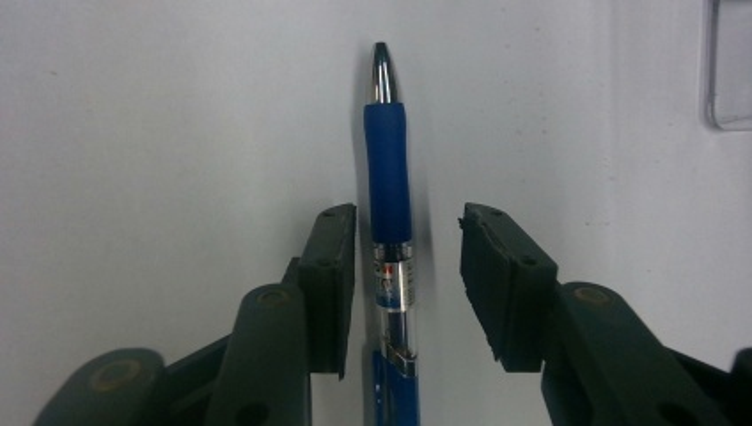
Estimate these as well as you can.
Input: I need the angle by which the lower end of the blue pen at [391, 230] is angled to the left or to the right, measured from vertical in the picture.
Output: Right by 3 deg.
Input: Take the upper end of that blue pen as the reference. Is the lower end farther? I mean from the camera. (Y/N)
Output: Y
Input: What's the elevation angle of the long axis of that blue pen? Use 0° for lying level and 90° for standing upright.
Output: 2 deg.
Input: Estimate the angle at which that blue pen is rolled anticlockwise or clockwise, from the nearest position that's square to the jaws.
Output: Anticlockwise by 4 deg.
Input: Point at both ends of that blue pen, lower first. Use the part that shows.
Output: [401, 425] and [381, 43]
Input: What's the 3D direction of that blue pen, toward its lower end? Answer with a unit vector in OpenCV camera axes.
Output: x=0.06, y=0.99, z=0.15
